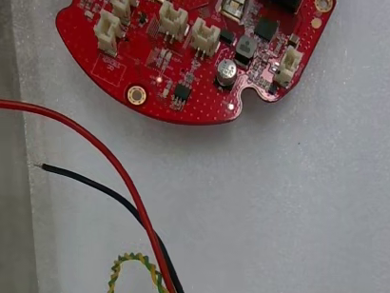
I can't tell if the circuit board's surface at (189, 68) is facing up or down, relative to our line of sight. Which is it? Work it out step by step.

Normal (right, down, forward): (-0.02, -0.22, -0.98)
Result: Up

